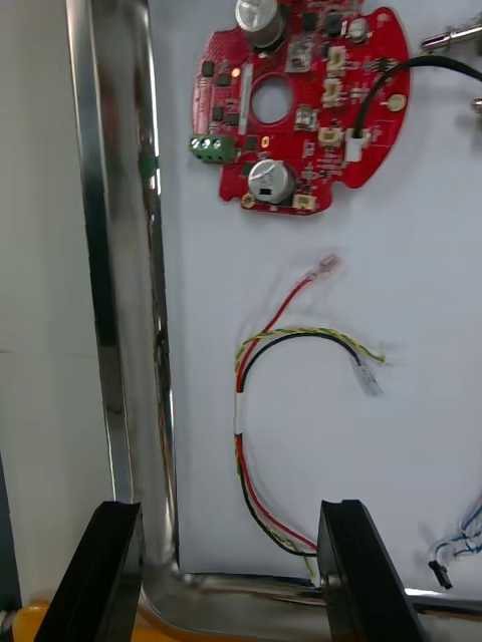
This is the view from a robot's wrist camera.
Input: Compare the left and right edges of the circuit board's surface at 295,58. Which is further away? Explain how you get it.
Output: Normal (right, down, forward): [-0.33, 0.19, -0.93]
Result: The left edge
